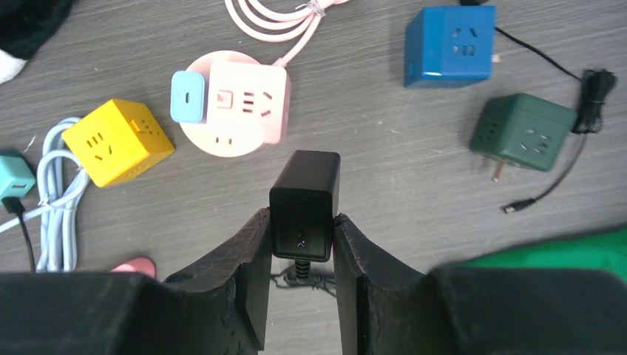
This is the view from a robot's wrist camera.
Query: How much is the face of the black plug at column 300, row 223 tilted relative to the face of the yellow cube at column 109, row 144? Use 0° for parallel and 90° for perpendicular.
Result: 16 degrees
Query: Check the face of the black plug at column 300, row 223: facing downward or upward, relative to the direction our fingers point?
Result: upward
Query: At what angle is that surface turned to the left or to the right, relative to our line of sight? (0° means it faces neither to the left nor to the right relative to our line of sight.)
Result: to the left by 13 degrees
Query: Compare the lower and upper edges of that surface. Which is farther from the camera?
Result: the lower edge
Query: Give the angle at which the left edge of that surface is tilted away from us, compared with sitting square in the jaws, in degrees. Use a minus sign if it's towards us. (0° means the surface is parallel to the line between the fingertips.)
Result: 10
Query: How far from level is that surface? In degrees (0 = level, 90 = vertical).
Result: 16 degrees
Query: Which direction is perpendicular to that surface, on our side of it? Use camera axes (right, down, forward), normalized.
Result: x=-0.15, y=0.37, z=-0.92
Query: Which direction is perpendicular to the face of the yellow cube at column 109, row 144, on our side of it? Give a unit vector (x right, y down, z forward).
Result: x=-0.01, y=0.13, z=-0.99
